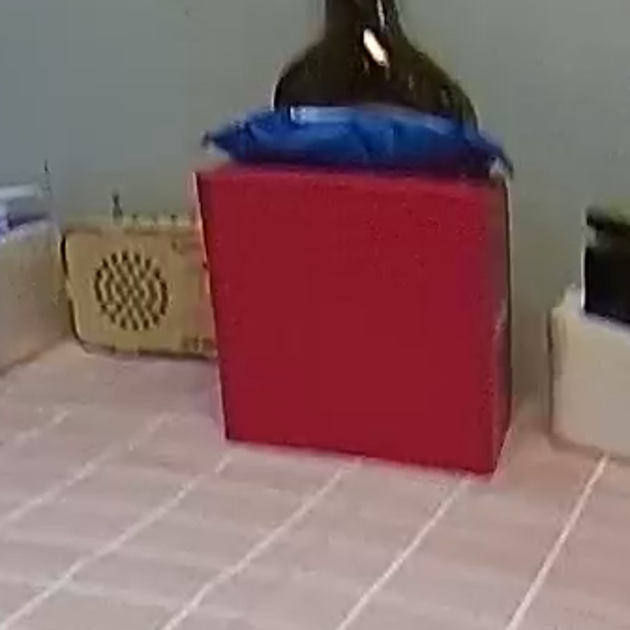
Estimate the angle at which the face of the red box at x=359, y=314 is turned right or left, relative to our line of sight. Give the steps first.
Normal (right, down, forward): [-0.19, 0.16, -0.97]
Result: Left by 9 degrees.
